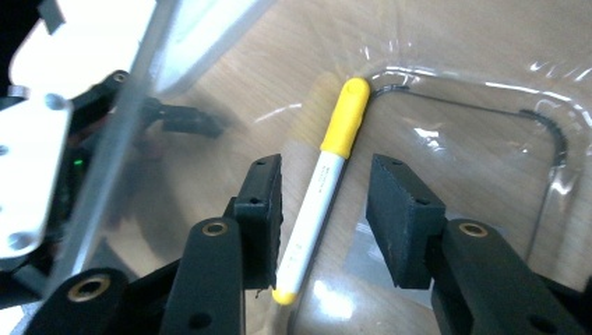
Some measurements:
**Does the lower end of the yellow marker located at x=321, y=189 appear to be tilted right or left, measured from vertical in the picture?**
left

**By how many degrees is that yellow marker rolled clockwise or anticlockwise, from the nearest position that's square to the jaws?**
clockwise by 21°

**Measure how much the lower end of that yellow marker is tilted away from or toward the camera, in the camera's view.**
0°

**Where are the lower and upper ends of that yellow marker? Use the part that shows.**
x=279, y=303 and x=361, y=78

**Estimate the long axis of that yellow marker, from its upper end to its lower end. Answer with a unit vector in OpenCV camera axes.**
x=-0.35, y=0.94, z=-0.04

